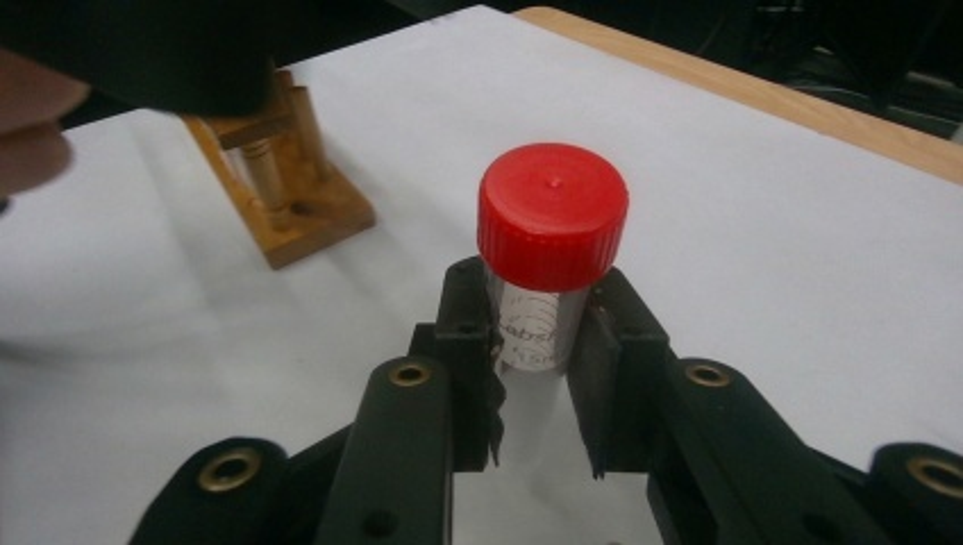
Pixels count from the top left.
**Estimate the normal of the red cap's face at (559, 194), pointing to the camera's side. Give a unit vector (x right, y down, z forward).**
(-0.02, -0.67, -0.74)

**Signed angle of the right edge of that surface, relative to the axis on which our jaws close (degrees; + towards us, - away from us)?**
2

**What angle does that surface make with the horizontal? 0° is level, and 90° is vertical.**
3°

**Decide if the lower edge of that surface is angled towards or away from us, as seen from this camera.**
Towards

